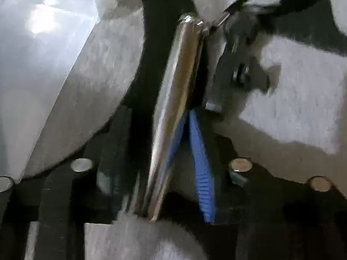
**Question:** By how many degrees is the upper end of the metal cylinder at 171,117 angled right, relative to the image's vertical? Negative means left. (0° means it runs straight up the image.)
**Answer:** 12

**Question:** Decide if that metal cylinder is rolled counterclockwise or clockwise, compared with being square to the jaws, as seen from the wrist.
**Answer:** Clockwise.

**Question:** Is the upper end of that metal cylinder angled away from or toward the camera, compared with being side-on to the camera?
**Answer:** Away from the camera.

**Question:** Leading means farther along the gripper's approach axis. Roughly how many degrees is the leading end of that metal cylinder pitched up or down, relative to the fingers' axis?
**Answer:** Up by 46°.

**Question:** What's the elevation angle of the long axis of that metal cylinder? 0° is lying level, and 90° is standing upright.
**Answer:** 2°.

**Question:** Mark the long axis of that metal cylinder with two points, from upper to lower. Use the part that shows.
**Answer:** 191,14 and 148,218

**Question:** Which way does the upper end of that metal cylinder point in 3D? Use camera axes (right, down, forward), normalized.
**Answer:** x=0.19, y=-0.96, z=0.21

